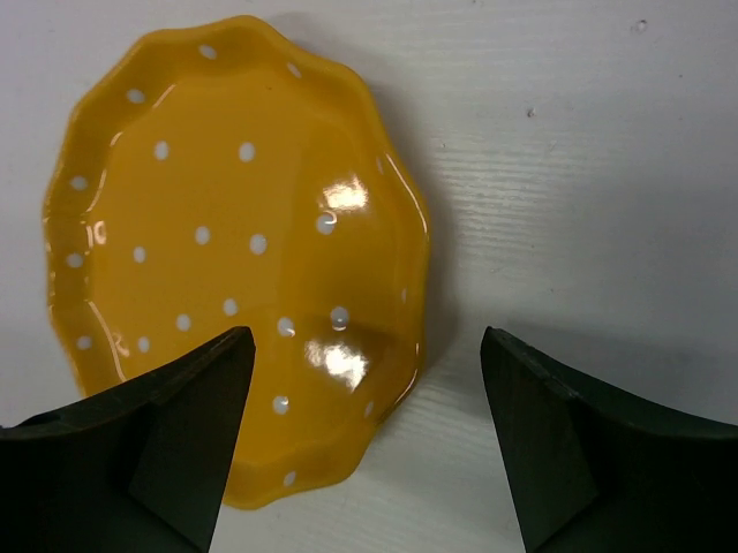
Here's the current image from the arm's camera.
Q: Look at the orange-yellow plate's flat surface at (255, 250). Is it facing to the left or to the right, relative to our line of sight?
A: Left
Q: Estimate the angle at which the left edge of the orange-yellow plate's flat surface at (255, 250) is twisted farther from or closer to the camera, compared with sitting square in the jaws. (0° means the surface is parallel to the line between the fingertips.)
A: 22° farther
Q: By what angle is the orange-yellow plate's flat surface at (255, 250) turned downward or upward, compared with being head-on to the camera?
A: 4° down
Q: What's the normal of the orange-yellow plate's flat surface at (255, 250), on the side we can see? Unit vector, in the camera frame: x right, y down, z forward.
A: [-0.38, 0.11, -0.92]
